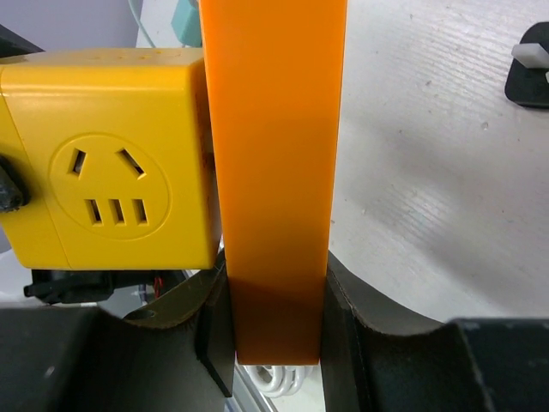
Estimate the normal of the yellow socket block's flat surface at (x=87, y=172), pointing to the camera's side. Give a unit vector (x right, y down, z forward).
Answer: (0.02, 0.46, -0.89)
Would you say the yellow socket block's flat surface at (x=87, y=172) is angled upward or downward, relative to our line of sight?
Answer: down
